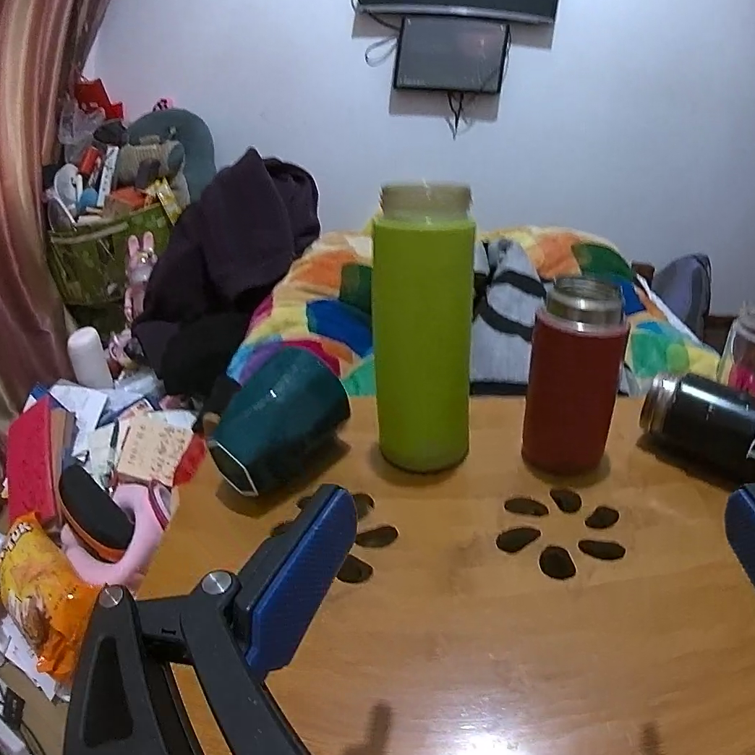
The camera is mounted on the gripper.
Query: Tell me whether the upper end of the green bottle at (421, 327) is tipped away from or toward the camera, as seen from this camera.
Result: toward
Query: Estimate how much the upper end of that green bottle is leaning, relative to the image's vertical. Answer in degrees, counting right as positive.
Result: 1
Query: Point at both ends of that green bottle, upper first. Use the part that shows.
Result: (429, 184) and (422, 472)
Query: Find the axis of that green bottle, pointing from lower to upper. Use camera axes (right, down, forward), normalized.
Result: [-0.04, -0.89, -0.46]
